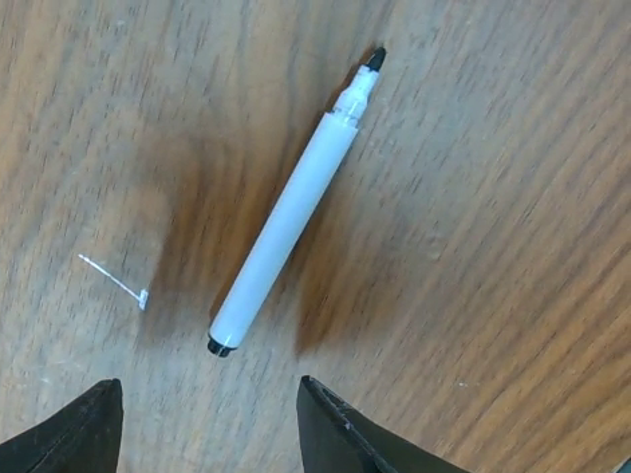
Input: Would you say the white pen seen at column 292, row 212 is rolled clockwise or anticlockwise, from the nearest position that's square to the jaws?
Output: clockwise
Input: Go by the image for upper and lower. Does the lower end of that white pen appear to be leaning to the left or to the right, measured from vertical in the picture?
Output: to the left
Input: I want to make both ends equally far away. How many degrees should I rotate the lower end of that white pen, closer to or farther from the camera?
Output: turn it 7° closer to the camera
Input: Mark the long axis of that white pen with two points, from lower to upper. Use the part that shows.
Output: column 214, row 354 and column 381, row 46
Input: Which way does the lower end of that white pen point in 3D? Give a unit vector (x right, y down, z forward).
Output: x=-0.48, y=0.87, z=0.13
